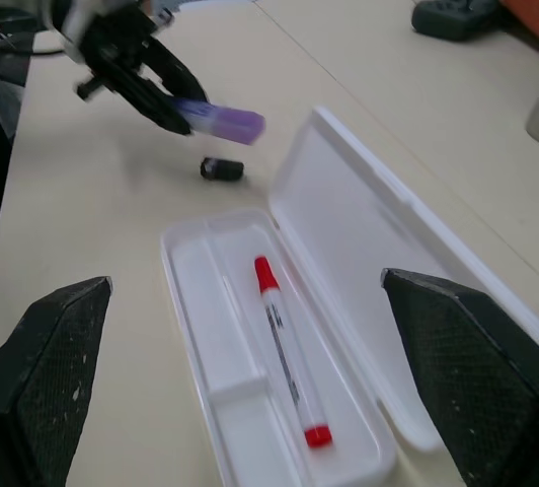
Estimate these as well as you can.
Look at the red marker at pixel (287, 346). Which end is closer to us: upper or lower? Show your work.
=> Ends: upper (258, 256); lower (320, 447)
Axis, lower to upper (right, down, forward): x=-0.27, y=-0.75, z=0.60
Result: lower
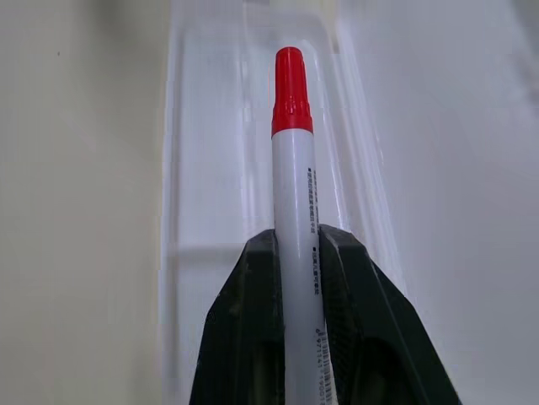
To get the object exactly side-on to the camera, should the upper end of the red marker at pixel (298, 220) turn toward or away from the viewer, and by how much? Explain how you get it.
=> Ends: upper (287, 47); lower (309, 404)
Axis, lower to upper (right, down, forward): x=-0.03, y=-0.94, z=0.33
Result: turn it 21° toward the viewer
